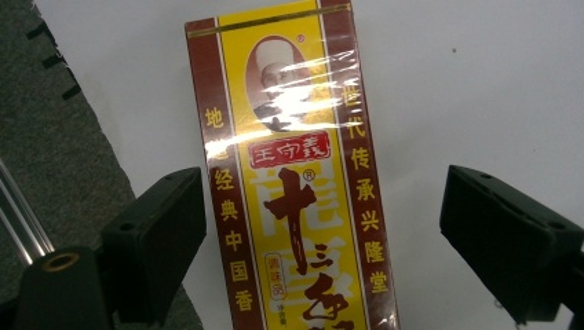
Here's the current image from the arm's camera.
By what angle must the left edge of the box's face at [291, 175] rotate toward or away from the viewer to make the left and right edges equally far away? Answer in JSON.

{"turn": "toward", "degrees": 2}

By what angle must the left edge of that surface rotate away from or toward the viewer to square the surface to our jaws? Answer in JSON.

{"turn": "toward", "degrees": 2}

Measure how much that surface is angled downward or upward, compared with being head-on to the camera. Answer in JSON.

{"direction": "down", "degrees": 3}

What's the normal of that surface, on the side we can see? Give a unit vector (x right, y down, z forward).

(-0.04, 0.02, -1.00)

